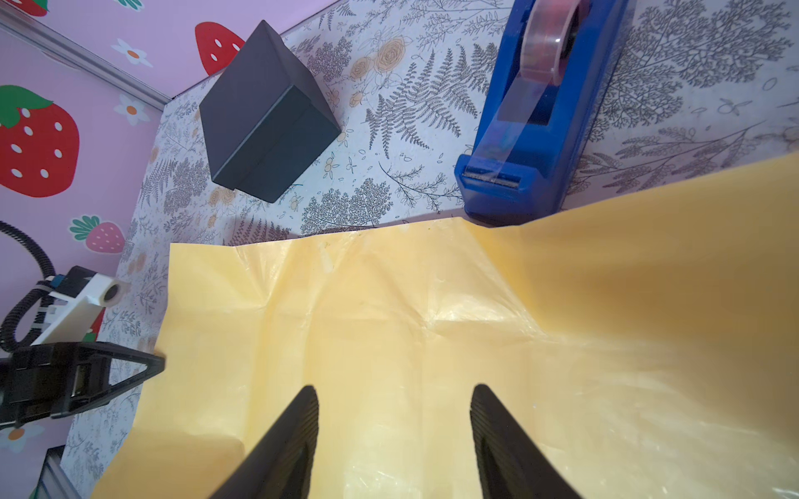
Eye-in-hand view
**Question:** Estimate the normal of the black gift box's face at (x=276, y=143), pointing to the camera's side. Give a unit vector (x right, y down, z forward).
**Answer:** x=0.45, y=0.79, z=-0.42

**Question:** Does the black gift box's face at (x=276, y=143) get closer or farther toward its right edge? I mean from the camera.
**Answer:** Farther.

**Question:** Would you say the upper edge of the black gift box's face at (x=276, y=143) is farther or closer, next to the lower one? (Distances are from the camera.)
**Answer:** Closer.

